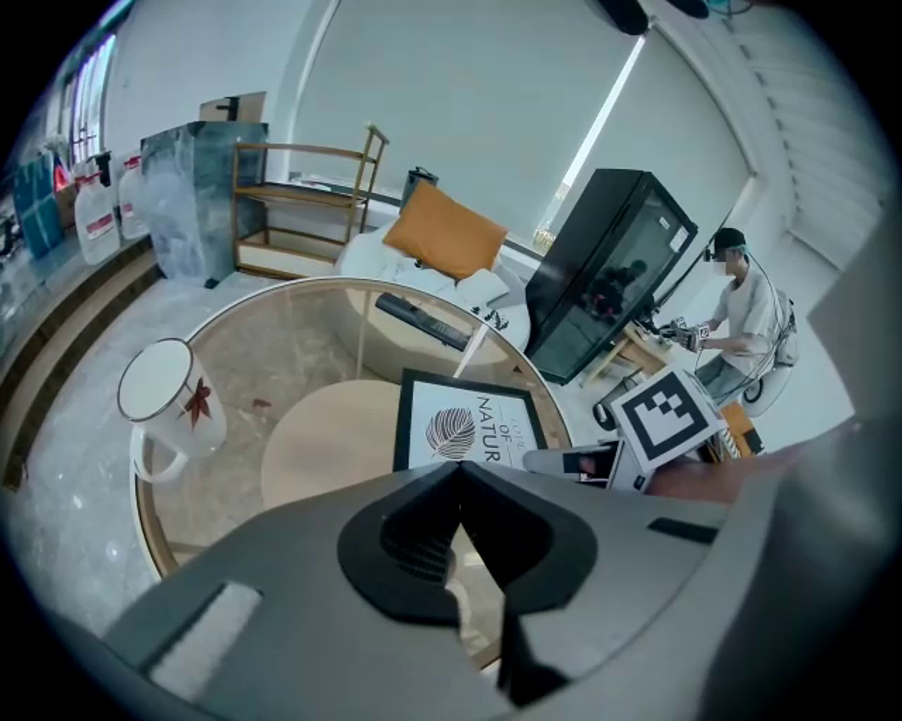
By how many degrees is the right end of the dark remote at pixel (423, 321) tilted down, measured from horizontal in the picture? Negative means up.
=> 29
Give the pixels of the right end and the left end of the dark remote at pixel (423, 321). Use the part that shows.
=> (466, 345) and (378, 296)
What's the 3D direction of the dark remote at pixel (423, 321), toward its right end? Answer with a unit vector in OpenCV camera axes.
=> x=0.87, y=0.48, z=0.06
